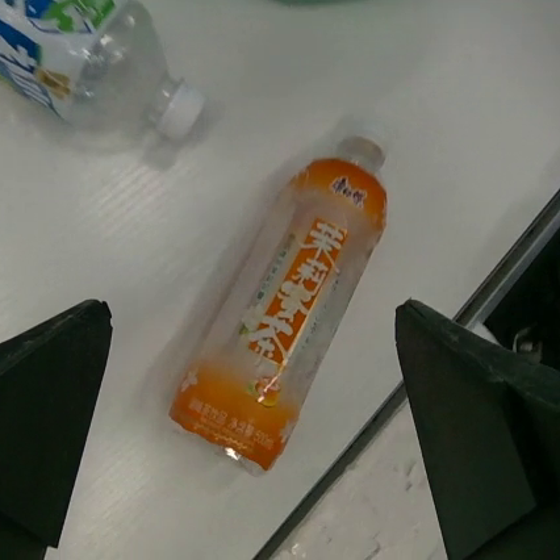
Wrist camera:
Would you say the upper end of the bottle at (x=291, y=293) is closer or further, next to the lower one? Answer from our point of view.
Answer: further
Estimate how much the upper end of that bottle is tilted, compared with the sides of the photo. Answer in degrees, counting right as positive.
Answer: 25
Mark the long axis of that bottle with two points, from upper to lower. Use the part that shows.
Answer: (x=363, y=136) and (x=217, y=454)
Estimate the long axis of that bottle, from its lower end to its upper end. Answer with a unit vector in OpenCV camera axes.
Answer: [0.41, -0.86, 0.29]
